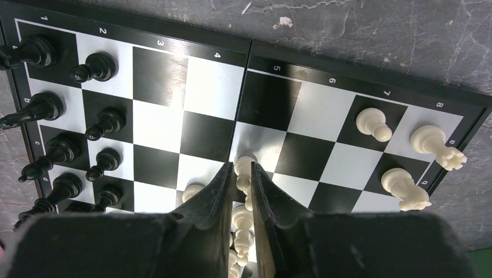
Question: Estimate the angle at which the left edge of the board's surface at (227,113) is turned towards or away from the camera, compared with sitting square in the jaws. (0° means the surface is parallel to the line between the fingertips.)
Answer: 4° away

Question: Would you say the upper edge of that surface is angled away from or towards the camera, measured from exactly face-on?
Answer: towards

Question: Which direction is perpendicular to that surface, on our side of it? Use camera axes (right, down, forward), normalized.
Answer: [-0.06, 0.46, -0.89]

